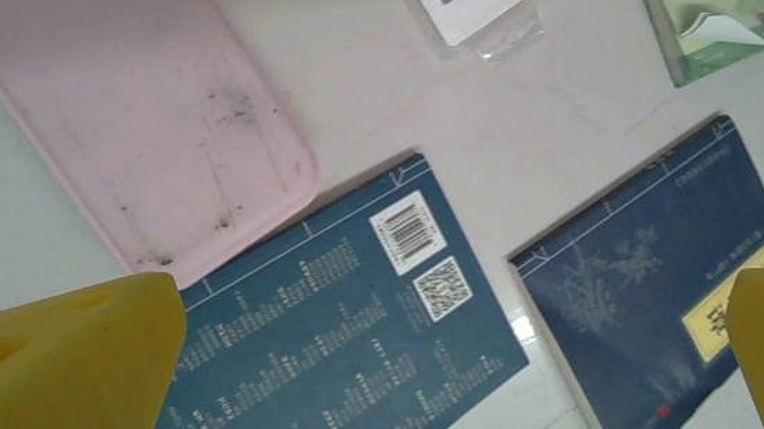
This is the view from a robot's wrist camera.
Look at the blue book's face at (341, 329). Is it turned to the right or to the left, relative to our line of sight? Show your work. Normal (right, down, forward): (0.26, 0.08, -0.96)
Result: right
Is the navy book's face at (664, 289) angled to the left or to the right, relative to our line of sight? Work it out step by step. Normal (right, down, forward): (0.20, 0.03, -0.98)
Result: right
